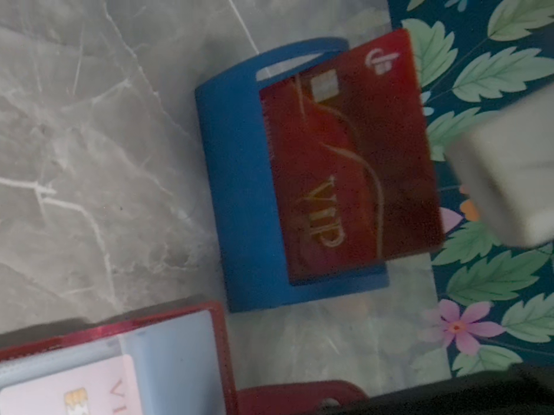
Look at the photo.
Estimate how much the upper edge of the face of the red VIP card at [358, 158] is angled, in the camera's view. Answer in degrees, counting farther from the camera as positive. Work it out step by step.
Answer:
Normal (right, down, forward): x=0.08, y=-0.19, z=-0.98
Result: 15
